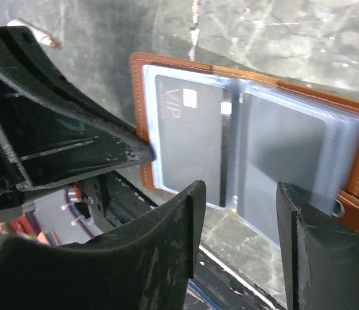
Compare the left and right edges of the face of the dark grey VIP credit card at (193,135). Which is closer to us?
The right edge
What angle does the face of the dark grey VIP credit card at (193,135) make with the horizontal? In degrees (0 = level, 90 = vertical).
12 deg
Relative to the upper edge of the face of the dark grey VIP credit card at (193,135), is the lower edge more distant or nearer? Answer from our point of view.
More distant
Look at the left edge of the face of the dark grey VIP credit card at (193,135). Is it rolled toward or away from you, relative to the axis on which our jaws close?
Away from me
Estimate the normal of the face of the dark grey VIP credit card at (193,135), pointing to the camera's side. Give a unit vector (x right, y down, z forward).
x=-0.61, y=0.42, z=-0.67
